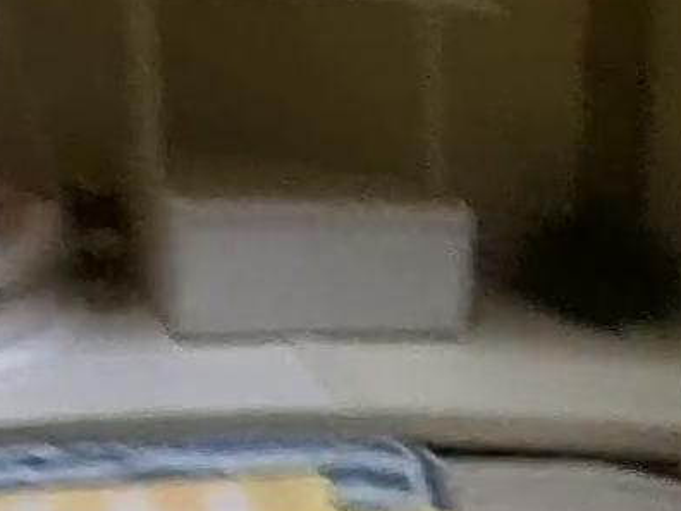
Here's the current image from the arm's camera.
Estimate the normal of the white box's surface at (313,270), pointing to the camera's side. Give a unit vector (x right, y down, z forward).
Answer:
x=0.37, y=0.24, z=-0.90
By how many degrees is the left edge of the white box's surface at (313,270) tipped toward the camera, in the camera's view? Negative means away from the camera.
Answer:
21
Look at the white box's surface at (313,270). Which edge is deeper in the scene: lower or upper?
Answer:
The lower edge
